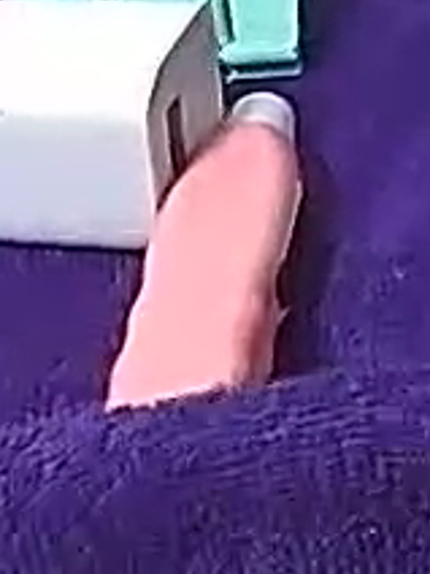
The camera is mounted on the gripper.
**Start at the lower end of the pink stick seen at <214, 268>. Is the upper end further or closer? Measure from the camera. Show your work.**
Ends: upper <273, 113>; lower <159, 425>
Axis, lower to upper (right, down, forward): [0.19, -0.58, 0.79]
Result: Further

